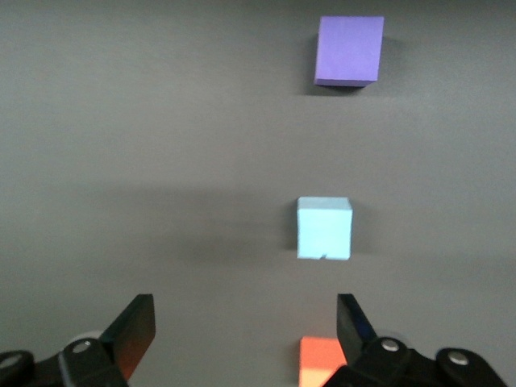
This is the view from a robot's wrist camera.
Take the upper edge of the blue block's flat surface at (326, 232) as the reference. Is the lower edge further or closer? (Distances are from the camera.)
Further
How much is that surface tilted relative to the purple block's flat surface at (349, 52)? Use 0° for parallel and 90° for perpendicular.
2°
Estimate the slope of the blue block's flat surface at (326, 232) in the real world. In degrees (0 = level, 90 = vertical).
1°
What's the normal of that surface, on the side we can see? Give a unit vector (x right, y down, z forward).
[-0.13, 0.19, -0.97]
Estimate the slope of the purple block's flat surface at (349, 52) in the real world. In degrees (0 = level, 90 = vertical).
2°
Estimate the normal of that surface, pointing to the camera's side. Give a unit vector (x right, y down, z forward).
[-0.17, 0.20, -0.96]
